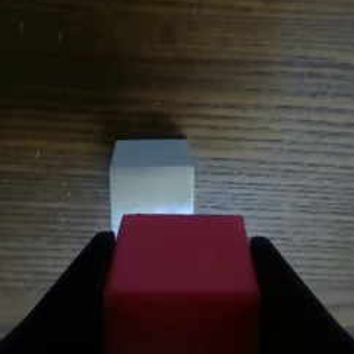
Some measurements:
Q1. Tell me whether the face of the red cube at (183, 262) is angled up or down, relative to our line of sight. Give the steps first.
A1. Normal (right, down, forward): x=0.05, y=-0.88, z=-0.47
Result: up

